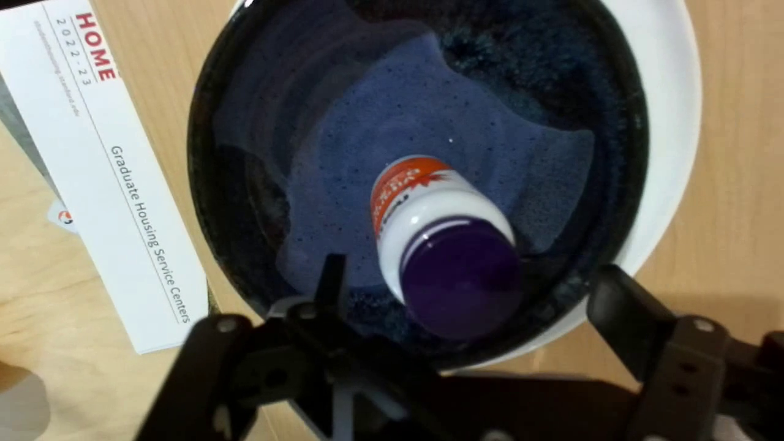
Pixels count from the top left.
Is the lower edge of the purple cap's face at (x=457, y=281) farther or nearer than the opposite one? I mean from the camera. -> farther
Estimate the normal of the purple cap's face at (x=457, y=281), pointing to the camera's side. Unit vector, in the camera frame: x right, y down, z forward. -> [0.05, 0.24, -0.97]
